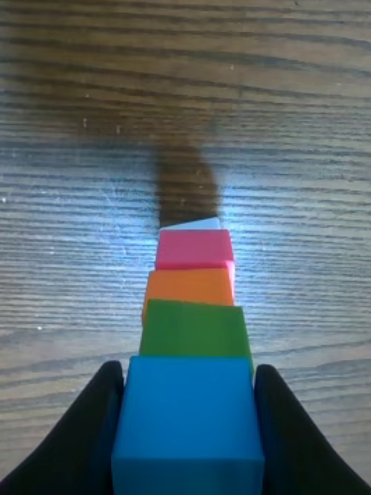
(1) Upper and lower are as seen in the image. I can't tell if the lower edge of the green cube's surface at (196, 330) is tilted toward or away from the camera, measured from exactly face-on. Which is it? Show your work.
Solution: Normal (right, down, forward): (-0.05, -0.85, -0.52)
Result: Toward
